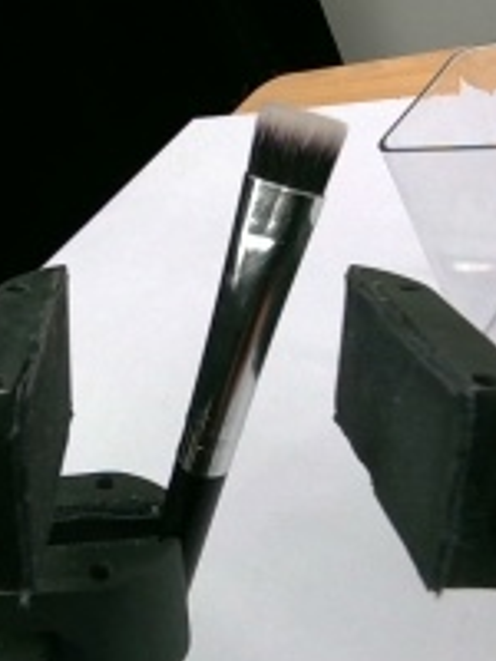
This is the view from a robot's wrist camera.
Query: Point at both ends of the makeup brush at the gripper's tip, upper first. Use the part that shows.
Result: (307, 111) and (171, 573)
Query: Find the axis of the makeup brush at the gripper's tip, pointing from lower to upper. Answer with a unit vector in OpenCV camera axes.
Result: [0.26, -0.86, -0.44]
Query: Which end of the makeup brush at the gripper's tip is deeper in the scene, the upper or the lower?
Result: Lower.
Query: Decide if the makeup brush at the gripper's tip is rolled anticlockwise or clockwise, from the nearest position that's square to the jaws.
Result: Clockwise.
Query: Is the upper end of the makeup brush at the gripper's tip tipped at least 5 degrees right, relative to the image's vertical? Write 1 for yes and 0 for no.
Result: 1
